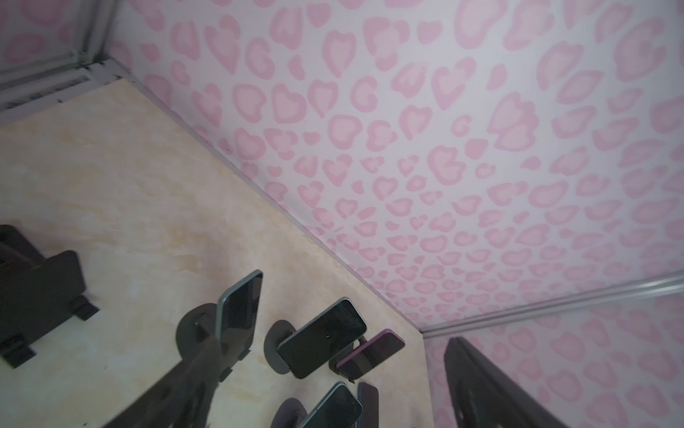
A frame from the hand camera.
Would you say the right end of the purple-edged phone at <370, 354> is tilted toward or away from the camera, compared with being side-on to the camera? toward
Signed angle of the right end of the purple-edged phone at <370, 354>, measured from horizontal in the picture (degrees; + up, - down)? 33
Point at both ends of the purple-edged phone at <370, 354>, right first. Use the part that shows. <400, 334> and <339, 375>
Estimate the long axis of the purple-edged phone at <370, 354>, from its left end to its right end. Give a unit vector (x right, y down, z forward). [0.76, -0.61, -0.20]
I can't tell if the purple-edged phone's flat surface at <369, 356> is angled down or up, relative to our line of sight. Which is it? down
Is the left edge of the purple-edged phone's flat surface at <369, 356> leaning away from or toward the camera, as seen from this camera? toward
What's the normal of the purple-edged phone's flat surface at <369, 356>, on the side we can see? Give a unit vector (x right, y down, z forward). [0.16, 0.47, -0.87]
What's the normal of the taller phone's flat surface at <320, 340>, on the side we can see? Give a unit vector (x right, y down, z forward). [0.13, 0.14, -0.98]
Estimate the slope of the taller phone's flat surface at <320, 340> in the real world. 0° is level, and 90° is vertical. 58 degrees
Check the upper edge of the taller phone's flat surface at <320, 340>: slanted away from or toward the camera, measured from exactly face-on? toward
